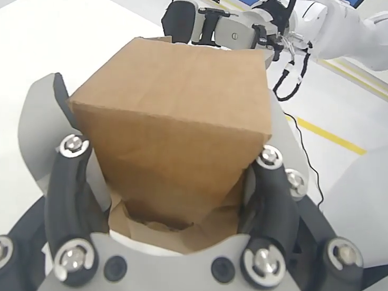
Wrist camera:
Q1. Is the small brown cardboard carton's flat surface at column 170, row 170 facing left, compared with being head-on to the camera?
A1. Yep

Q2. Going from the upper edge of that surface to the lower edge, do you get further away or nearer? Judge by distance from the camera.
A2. Further away

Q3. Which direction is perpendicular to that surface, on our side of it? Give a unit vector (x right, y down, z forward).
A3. (-0.12, 0.71, -0.69)

